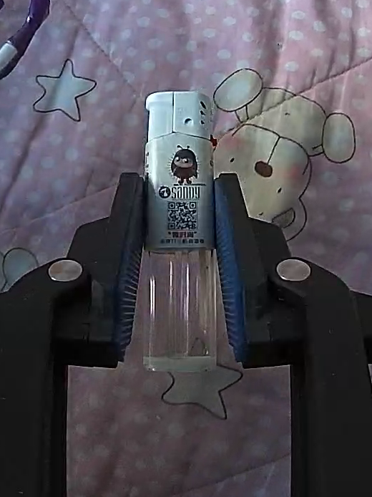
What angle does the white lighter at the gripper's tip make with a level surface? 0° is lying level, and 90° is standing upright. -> 12°
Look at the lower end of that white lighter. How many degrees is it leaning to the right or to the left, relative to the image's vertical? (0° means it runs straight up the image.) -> 2° to the right
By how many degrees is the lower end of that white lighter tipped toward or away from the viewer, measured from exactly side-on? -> 4° away from the viewer
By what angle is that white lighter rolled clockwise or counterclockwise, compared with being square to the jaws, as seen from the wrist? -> 2° counterclockwise
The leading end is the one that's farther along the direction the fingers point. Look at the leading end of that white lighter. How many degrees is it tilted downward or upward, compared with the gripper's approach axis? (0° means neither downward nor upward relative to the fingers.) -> 58° upward
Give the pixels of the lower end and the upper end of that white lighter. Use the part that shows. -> [184, 371] and [176, 91]
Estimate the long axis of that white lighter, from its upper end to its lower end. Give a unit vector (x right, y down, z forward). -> [0.03, 0.99, 0.10]
